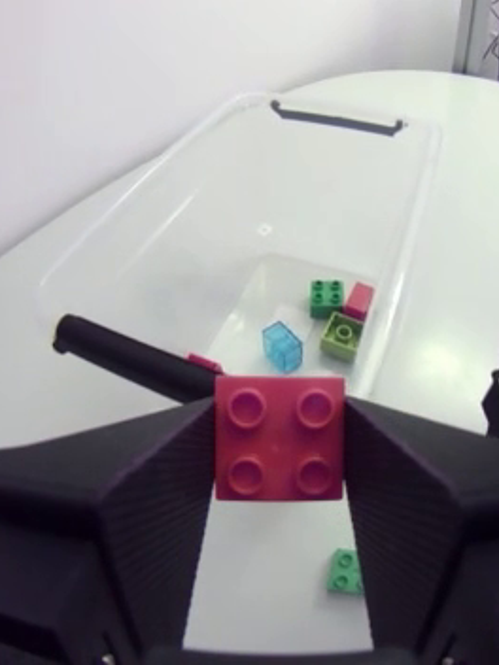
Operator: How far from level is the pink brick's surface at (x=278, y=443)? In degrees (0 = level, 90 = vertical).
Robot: 26°
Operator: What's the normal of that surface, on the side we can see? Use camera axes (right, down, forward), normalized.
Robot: (-0.06, -0.18, -0.98)
